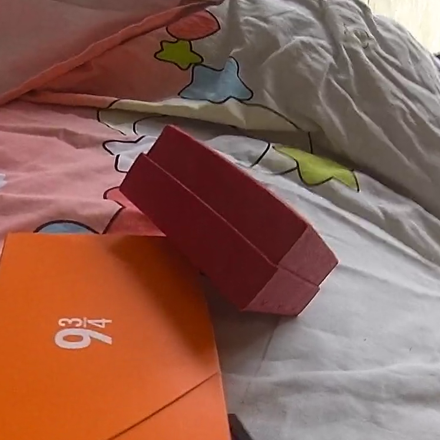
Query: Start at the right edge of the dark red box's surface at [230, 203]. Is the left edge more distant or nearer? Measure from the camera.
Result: more distant
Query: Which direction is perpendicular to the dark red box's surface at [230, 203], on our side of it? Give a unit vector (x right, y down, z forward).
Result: x=-0.39, y=-0.25, z=-0.88
